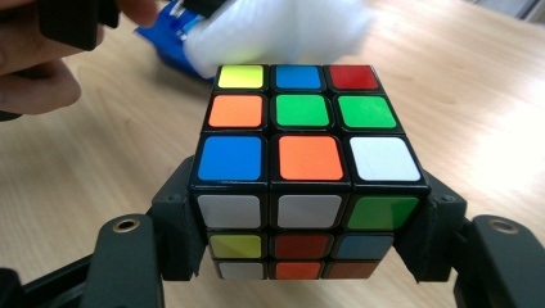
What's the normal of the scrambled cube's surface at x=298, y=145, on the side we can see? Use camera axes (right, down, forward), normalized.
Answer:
[0.02, -0.64, -0.77]
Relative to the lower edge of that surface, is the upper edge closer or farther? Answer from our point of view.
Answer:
farther
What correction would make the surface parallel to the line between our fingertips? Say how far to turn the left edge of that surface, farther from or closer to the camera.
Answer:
0°
